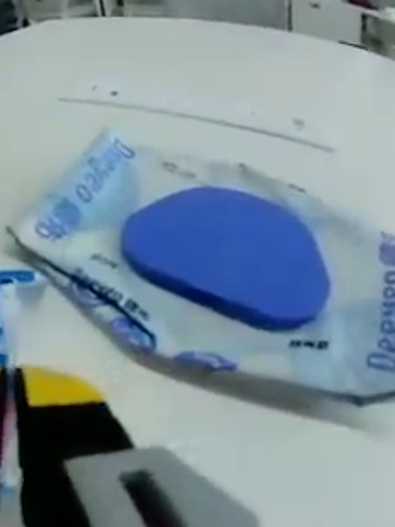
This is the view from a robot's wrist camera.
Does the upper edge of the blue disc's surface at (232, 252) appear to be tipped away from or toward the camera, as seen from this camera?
away
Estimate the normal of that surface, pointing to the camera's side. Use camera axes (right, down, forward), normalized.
x=0.07, y=-0.64, z=-0.76
